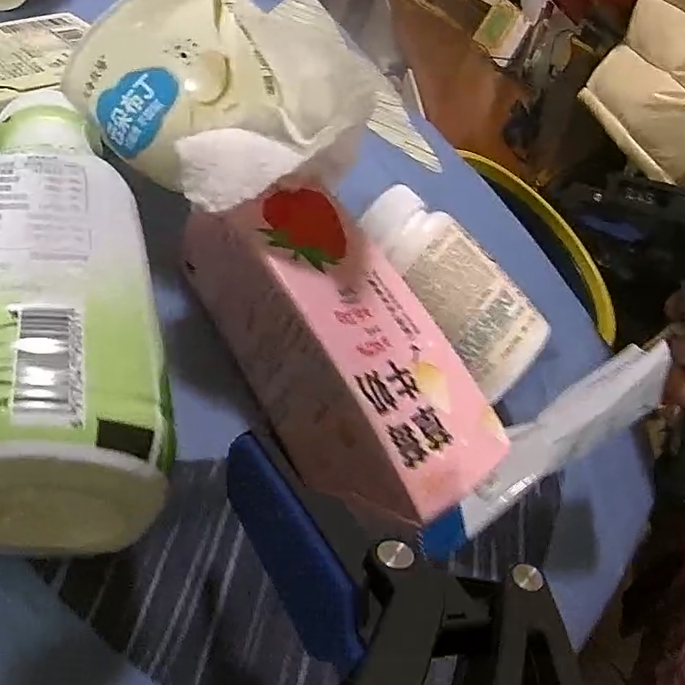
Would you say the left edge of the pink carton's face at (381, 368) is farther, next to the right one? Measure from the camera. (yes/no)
no
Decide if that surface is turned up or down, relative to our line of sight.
up
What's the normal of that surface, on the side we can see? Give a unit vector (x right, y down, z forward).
[0.50, -0.58, -0.65]
